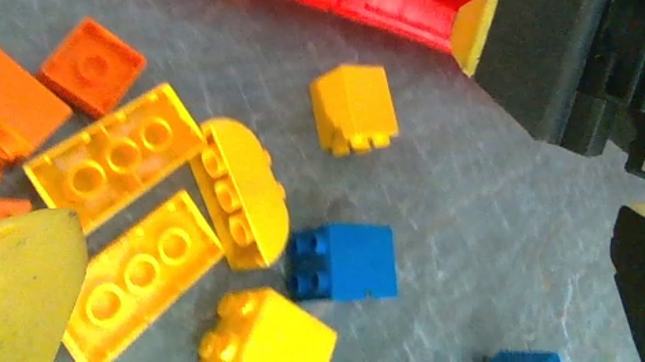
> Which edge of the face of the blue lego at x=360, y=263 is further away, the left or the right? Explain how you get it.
Normal (right, down, forward): [0.58, -0.18, -0.79]
Result: the right edge
